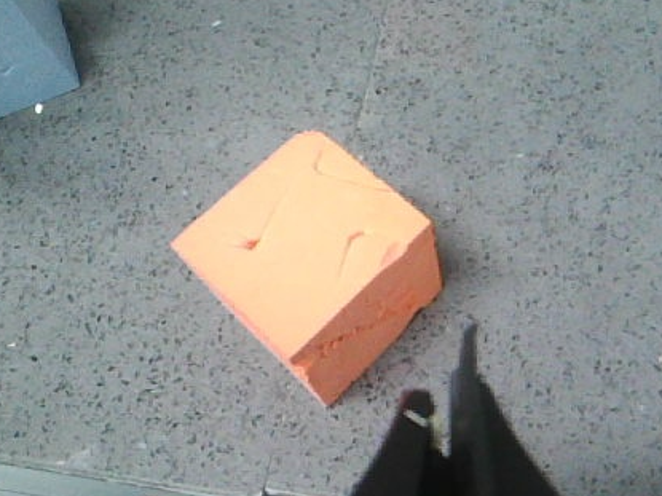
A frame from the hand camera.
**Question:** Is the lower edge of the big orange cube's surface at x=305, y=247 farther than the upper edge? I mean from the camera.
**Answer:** no

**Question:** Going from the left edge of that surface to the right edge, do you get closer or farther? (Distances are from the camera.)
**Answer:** closer

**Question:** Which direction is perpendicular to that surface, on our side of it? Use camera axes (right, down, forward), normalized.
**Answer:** (-0.18, -0.44, -0.88)

